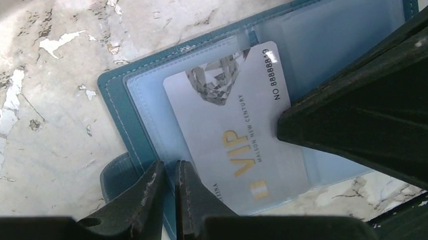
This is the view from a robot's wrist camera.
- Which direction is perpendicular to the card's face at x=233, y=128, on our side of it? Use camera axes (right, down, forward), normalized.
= [0.22, 0.25, -0.95]
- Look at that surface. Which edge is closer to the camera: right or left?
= Left.
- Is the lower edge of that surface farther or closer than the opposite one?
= Farther.
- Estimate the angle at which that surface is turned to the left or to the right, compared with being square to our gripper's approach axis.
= 8 deg right.
